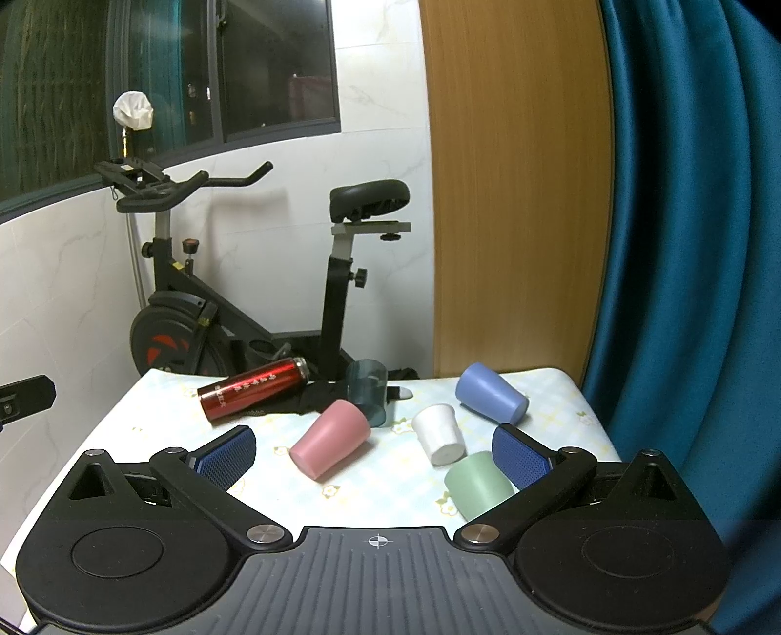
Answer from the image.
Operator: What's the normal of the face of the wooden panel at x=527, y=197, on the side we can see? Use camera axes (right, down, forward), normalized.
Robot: (-0.05, 0.46, -0.89)
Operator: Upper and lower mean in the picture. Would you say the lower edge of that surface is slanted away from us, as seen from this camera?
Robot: Yes
